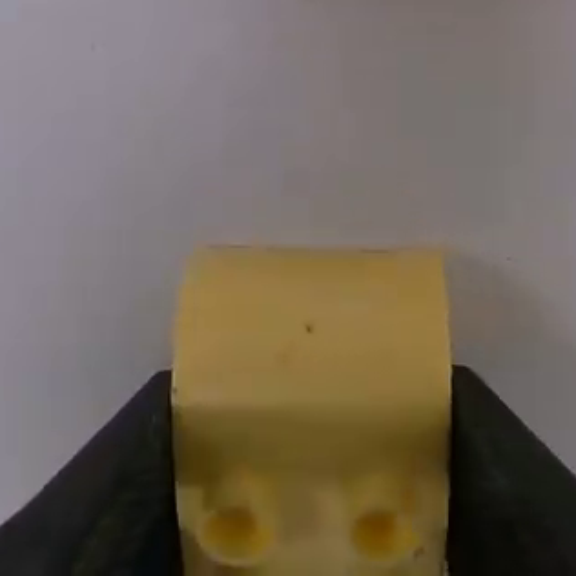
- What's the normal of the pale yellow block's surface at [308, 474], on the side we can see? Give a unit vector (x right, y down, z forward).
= x=-0.09, y=0.31, z=-0.95
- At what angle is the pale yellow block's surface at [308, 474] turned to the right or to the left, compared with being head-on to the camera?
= Left by 4 degrees.
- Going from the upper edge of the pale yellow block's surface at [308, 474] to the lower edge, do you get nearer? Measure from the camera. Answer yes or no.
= No.
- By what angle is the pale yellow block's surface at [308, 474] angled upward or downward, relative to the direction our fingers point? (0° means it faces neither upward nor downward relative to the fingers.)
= Up by 19 degrees.
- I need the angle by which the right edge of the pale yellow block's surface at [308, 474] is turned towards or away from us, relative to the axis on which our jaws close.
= Towards by 3 degrees.
